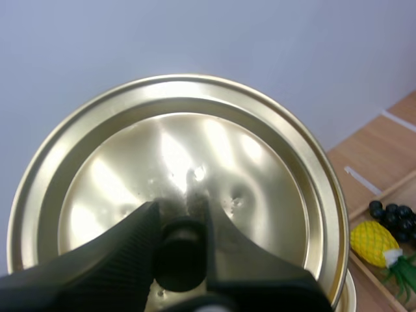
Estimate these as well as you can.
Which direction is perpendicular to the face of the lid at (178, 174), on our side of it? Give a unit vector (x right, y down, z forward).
[0.01, -0.02, -1.00]

